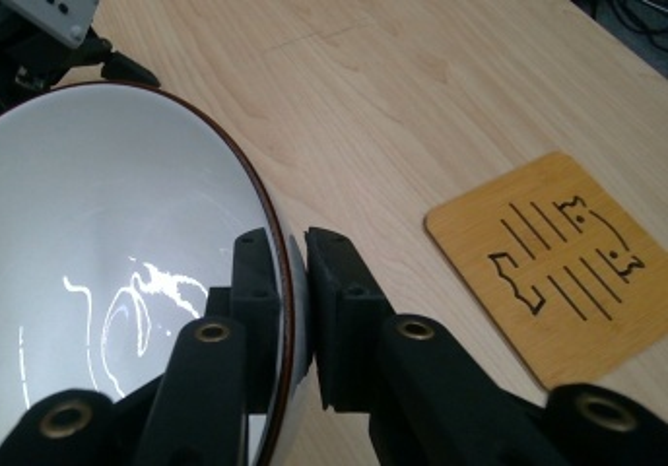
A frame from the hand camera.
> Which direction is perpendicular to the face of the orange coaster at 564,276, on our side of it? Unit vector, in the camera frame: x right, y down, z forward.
[0.19, -0.44, -0.88]
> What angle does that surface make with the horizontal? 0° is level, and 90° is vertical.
0°
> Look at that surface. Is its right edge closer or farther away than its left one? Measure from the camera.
farther away
